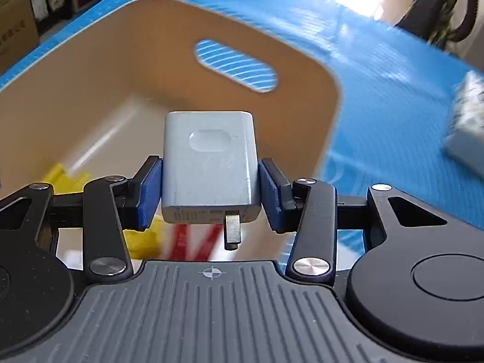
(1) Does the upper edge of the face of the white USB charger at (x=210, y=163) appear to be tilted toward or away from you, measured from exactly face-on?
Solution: away
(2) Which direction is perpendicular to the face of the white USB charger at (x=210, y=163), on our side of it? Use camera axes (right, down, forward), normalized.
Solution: [0.08, -0.41, -0.91]
